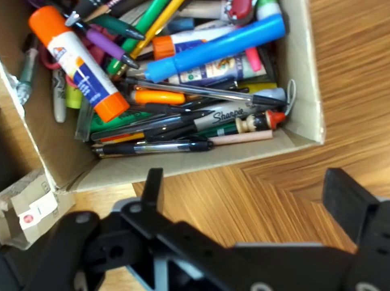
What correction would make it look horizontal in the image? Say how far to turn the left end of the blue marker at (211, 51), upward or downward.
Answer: Turn it up by 21 degrees
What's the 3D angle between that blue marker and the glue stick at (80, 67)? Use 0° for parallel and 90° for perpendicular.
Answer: 73 degrees
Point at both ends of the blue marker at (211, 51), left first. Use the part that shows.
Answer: (145, 76) and (283, 24)
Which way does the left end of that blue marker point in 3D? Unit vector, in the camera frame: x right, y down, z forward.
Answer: x=-0.94, y=0.30, z=0.16
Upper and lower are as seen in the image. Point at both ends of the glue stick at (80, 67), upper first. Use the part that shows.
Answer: (36, 10) and (118, 115)
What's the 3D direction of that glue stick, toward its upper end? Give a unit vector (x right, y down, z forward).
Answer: x=-0.59, y=-0.80, z=-0.13
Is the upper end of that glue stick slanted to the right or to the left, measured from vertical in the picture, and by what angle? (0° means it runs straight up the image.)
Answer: Left by 38 degrees
